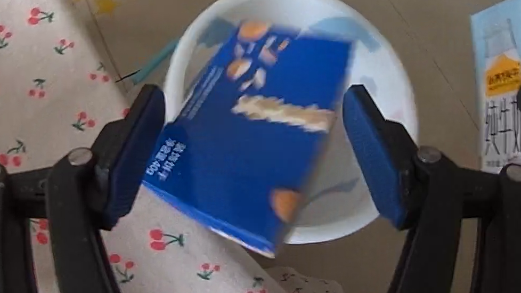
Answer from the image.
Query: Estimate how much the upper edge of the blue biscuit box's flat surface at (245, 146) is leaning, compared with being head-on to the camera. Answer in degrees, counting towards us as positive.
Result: -13
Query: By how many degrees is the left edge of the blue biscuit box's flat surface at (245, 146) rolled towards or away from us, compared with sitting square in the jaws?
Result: 8° away
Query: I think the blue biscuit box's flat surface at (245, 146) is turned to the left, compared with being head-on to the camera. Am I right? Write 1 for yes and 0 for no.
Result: 1
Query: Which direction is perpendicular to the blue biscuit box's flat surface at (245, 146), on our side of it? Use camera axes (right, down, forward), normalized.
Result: x=-0.11, y=-0.21, z=-0.97
